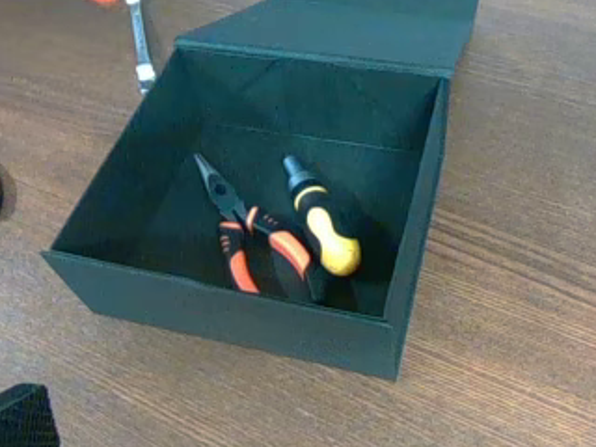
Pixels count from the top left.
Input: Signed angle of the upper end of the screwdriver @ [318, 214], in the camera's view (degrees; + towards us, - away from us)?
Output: -39
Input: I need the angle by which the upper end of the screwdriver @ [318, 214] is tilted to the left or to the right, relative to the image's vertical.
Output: to the left by 27°
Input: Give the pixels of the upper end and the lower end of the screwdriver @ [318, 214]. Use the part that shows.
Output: [288, 155] and [349, 274]
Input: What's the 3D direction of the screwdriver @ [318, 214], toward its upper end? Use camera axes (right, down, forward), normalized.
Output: [-0.34, -0.70, 0.63]
